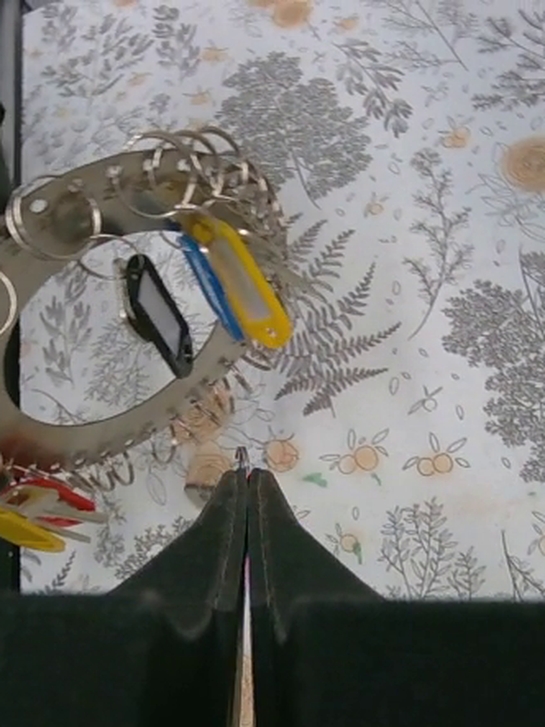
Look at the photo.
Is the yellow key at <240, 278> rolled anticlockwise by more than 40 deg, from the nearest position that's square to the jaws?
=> no
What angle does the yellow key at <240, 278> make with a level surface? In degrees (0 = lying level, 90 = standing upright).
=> 53 deg
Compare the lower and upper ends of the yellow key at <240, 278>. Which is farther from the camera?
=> the lower end
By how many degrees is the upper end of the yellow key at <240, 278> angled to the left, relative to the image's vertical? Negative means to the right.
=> 28
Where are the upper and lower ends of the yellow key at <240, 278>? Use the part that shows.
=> <201, 206> and <278, 348>
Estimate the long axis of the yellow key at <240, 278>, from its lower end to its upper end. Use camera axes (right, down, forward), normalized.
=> (-0.45, -0.82, -0.35)
